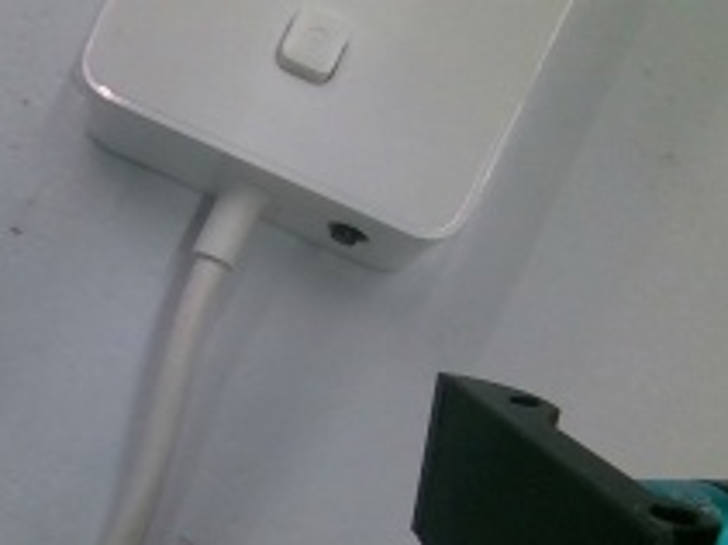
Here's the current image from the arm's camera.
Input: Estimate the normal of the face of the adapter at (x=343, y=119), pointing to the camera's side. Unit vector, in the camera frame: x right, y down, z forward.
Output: (0.28, -0.20, -0.94)
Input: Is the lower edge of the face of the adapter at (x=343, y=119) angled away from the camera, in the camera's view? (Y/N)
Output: N
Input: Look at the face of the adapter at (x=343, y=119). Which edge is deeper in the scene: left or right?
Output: the right edge
